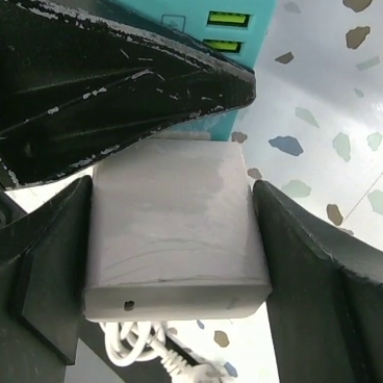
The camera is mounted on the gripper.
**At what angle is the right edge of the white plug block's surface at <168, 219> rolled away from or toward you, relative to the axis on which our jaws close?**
6 degrees away from me

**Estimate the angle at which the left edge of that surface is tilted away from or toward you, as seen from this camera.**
5 degrees toward me

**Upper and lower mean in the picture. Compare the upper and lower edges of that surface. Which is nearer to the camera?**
the lower edge

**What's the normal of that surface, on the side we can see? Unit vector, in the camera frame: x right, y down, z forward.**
x=0.12, y=-0.59, z=-0.80

